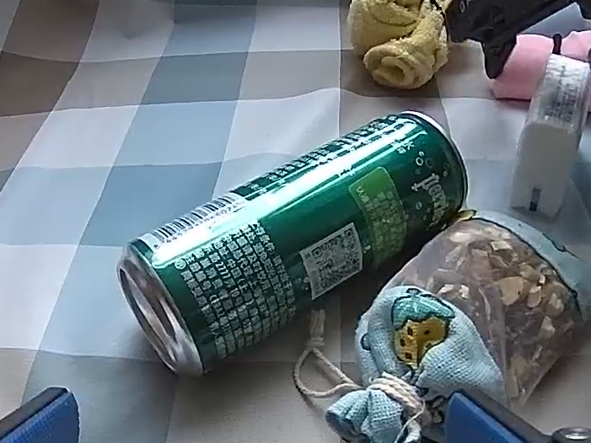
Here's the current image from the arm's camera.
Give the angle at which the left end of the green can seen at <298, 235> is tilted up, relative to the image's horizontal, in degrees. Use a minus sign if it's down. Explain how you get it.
Ends: left <140, 326>; right <454, 145>
Result: -30
